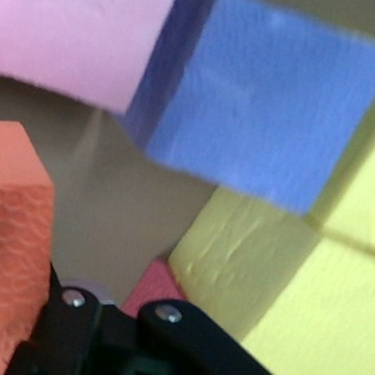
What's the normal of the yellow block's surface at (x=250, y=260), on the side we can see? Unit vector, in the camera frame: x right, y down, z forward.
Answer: x=-0.79, y=-0.37, z=-0.49
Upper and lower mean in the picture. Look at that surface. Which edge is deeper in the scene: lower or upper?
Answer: upper
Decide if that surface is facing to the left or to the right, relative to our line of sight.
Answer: left
